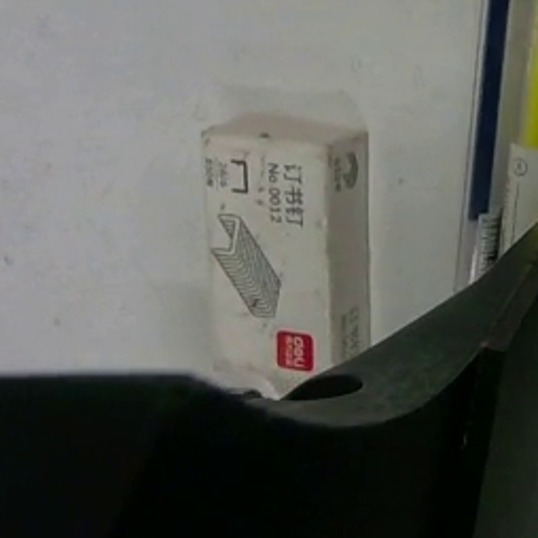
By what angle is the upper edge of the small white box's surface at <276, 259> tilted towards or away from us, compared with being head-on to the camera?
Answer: Towards by 22°.
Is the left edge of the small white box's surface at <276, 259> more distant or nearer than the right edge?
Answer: More distant.
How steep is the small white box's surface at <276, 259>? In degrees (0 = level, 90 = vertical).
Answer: 3°.
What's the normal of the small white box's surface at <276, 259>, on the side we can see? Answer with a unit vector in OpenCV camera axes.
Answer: [-0.53, 0.33, -0.78]
